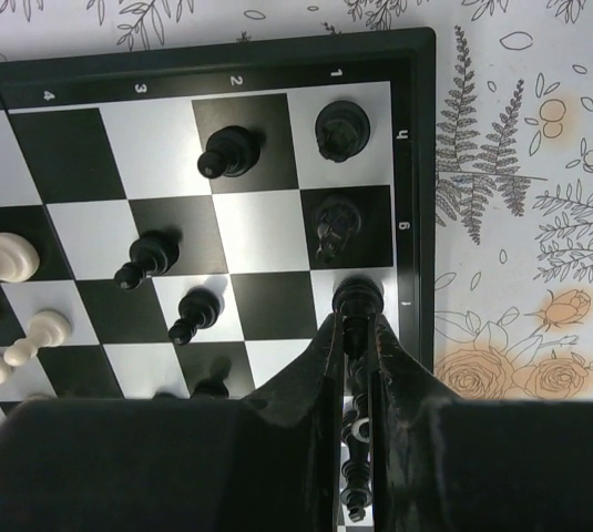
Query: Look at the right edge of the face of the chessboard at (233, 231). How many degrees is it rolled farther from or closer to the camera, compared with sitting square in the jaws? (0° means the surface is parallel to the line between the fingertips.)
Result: 3 degrees closer to the camera
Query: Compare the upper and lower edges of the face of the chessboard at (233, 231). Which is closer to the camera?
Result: the upper edge
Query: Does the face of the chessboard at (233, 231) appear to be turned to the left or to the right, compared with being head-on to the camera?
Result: to the left
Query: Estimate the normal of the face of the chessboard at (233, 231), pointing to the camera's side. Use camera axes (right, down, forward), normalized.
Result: [-0.17, 0.44, -0.88]
